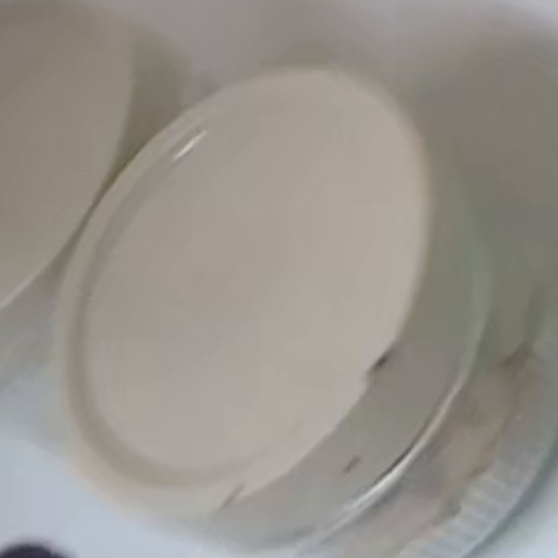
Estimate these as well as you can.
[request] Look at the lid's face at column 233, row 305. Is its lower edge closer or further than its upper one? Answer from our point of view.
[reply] Closer
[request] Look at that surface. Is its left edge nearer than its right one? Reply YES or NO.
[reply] NO
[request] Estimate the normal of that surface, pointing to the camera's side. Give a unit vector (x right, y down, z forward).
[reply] (-0.56, -0.39, -0.73)
